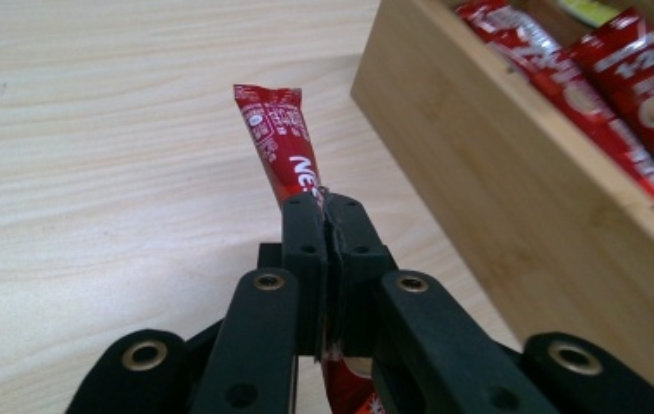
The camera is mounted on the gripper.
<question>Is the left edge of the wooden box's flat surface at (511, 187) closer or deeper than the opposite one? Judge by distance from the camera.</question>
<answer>deeper</answer>
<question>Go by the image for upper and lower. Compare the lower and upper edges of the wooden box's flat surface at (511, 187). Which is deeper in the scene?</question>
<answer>lower</answer>
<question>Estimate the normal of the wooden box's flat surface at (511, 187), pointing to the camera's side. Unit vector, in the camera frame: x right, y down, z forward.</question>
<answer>(-0.88, 0.22, -0.41)</answer>
